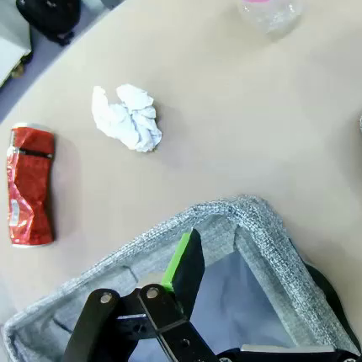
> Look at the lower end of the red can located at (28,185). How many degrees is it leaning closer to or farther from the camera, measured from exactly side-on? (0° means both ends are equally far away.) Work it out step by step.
Ends: lower (28,246); upper (33,124)
Axis, upper to lower (right, down, forward): [0.00, 0.99, -0.11]
Result: Closer to the camera by 5 deg
